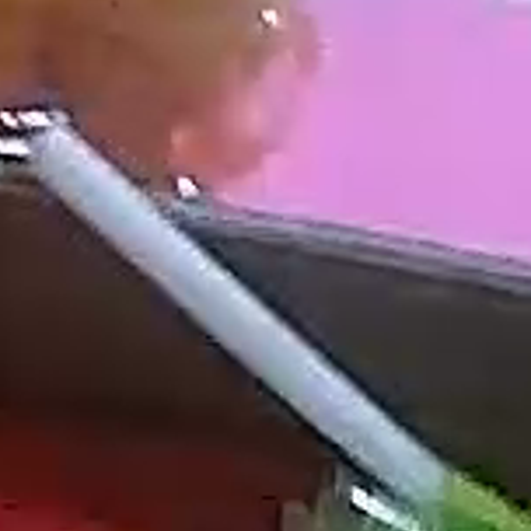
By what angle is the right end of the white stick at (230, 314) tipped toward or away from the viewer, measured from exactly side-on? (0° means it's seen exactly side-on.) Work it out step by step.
Ends: right (434, 502); left (25, 128)
Axis, left to right (right, down, forward): [0.72, 0.67, 0.20]
Result: away from the viewer by 12°
